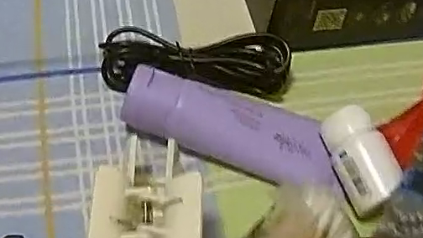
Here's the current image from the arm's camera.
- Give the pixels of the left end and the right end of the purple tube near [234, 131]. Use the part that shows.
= [126, 91] and [342, 170]
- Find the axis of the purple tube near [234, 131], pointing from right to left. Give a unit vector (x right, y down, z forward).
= (-0.93, -0.34, -0.10)
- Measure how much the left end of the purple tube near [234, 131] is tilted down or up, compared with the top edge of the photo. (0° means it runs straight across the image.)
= up by 20°
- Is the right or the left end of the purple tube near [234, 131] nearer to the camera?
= the left end
